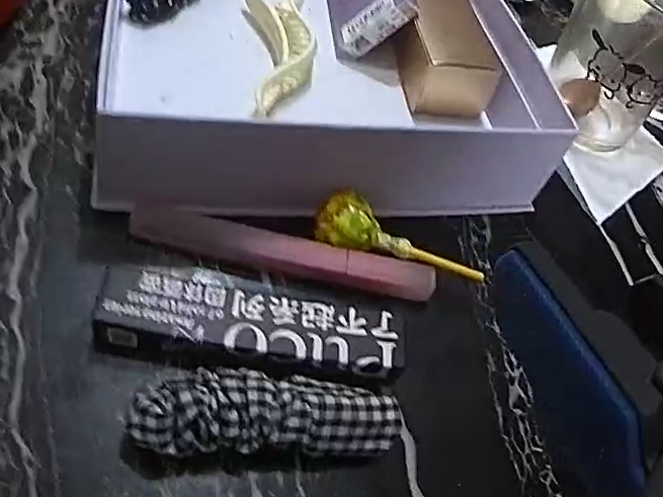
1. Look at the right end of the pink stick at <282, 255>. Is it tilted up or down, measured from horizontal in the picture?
down
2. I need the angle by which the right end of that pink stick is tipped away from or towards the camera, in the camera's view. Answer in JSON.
{"direction": "away", "degrees": 4}
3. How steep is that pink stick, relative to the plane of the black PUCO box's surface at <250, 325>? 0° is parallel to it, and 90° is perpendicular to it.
1 deg
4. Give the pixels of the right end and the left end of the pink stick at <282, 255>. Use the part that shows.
<435, 285> and <130, 217>
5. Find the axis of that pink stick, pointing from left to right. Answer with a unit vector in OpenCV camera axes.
x=0.97, y=0.21, z=0.14
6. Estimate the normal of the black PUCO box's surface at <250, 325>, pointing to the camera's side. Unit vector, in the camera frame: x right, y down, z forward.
x=0.26, y=-0.54, z=-0.80
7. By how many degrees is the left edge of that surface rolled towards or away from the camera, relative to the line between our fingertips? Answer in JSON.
{"direction": "towards", "degrees": 8}
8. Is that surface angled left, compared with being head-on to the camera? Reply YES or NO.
NO
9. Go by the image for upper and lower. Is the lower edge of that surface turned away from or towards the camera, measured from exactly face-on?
towards
